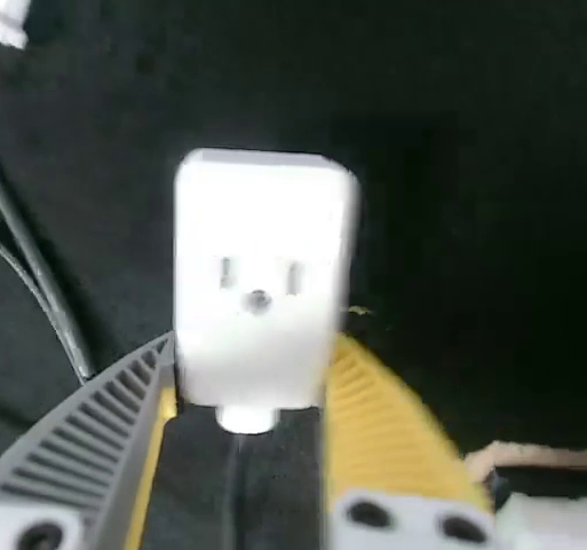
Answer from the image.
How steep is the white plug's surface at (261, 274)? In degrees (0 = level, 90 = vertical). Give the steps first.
Normal (right, down, forward): x=0.07, y=0.31, z=-0.95
Up: x=-0.11, y=0.24, z=-0.96
Result: 11 degrees.
